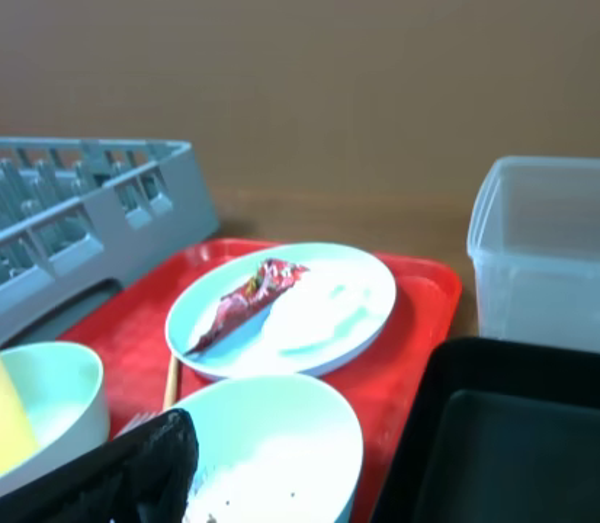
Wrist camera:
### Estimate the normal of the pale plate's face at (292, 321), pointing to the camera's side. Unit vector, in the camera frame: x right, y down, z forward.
[-0.19, -0.83, -0.53]

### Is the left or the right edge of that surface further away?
Left.

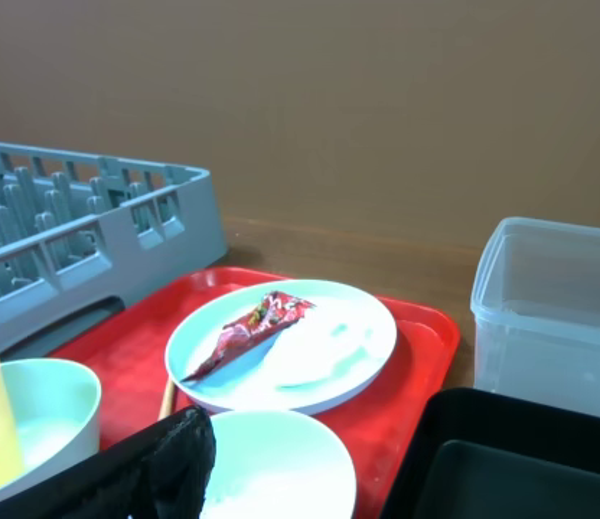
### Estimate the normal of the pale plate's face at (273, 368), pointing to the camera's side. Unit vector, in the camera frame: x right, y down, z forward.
[-0.08, -0.87, -0.49]

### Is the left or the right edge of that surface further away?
Left.

